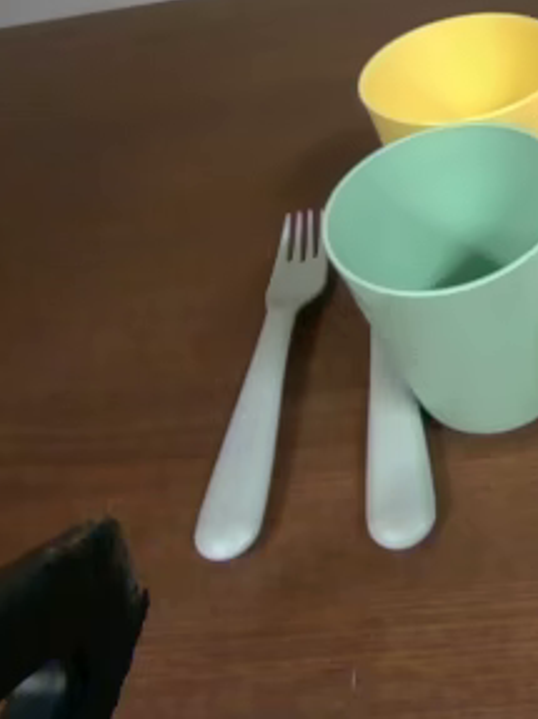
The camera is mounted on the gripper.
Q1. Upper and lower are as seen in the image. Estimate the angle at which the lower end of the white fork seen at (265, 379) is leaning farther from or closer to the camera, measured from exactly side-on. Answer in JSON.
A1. {"direction": "closer", "degrees": 40}

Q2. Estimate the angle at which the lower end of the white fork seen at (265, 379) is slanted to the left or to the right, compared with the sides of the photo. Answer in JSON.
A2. {"direction": "left", "degrees": 15}

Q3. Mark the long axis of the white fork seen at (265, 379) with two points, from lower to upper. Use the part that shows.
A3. (216, 560) and (312, 212)

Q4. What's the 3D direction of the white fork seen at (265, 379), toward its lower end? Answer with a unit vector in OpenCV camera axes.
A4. (-0.19, 0.75, -0.63)

